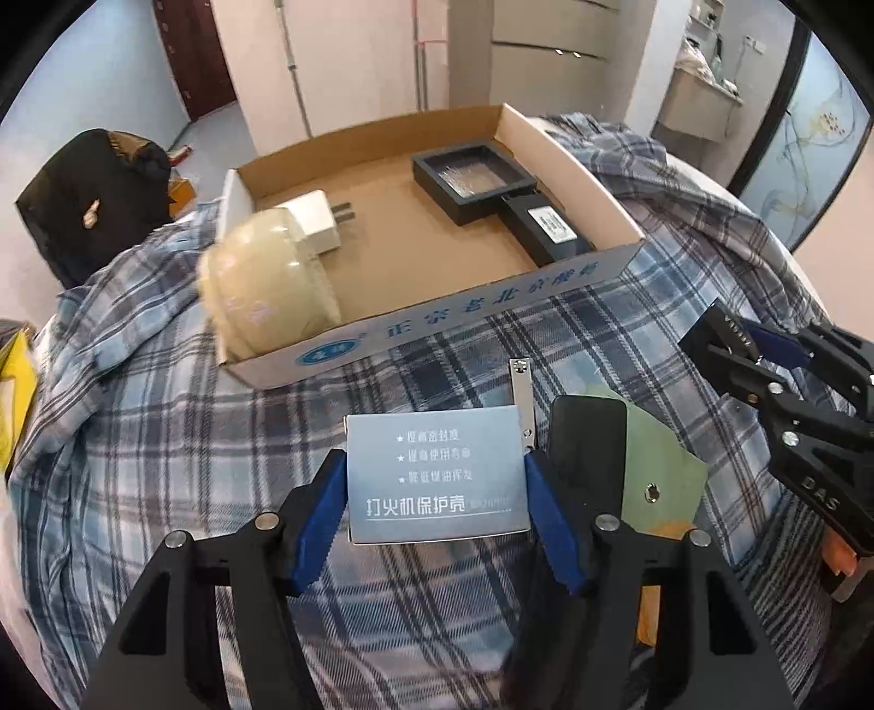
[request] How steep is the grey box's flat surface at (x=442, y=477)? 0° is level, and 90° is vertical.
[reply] 3 degrees
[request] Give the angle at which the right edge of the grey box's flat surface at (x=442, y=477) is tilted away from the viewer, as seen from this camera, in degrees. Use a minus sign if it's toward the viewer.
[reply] 4
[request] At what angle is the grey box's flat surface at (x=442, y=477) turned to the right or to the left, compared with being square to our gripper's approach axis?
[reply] 3 degrees to the right
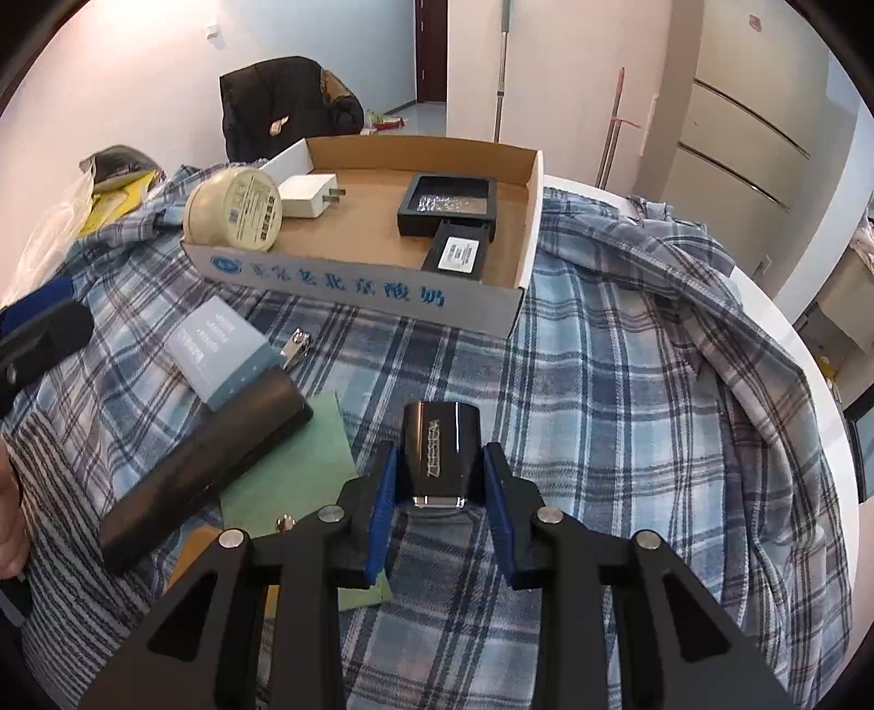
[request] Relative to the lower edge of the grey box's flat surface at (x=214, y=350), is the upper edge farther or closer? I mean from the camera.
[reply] Farther
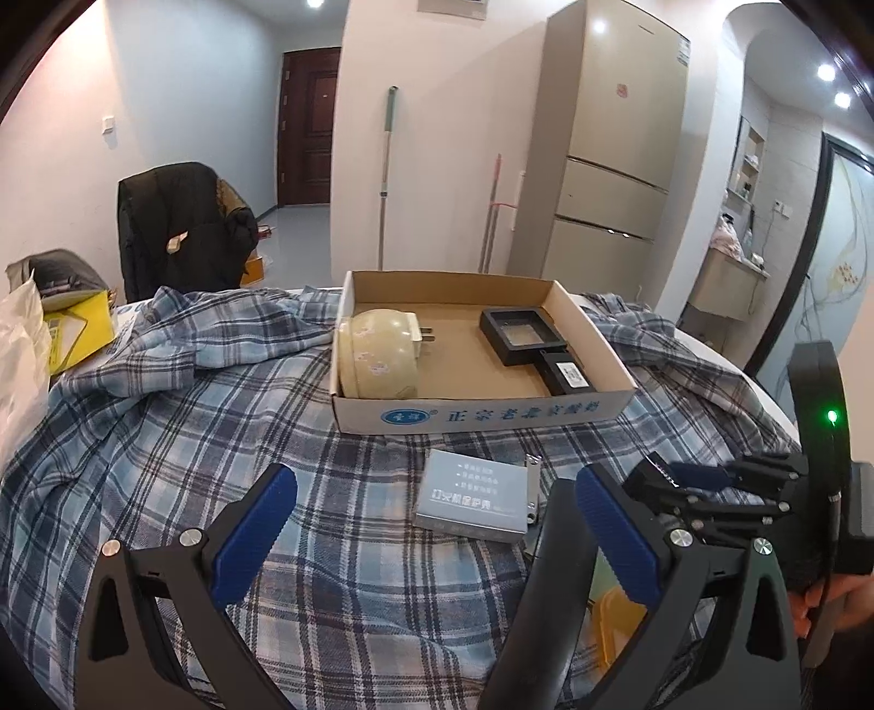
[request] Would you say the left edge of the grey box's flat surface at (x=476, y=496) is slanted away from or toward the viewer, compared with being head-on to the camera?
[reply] Toward the viewer
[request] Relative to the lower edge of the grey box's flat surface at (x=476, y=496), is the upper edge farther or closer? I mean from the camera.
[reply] Farther
